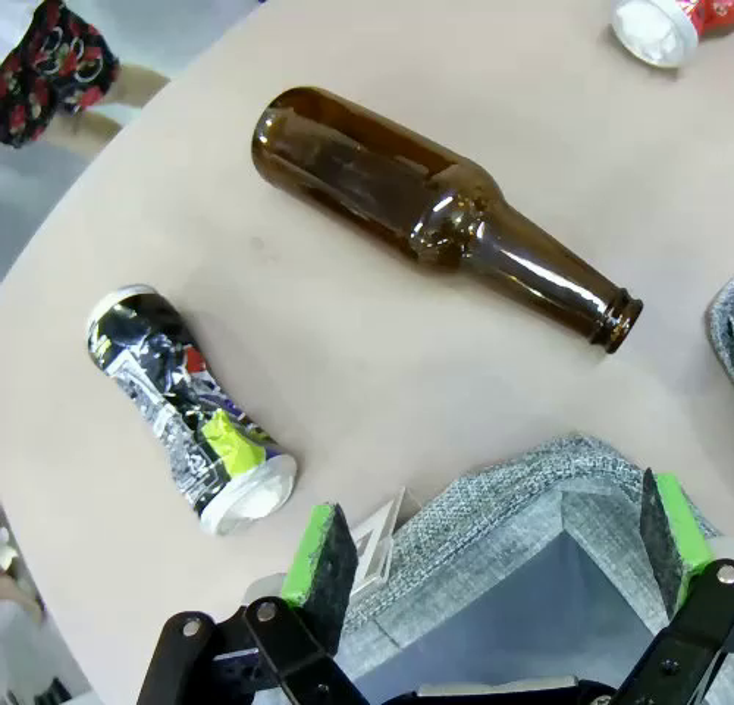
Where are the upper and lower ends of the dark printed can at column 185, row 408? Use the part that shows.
column 115, row 291 and column 264, row 518
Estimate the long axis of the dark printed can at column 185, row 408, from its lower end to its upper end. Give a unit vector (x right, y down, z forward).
[-0.63, -0.71, 0.31]
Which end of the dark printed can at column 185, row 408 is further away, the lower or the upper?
upper
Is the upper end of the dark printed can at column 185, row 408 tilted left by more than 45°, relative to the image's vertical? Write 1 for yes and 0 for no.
0
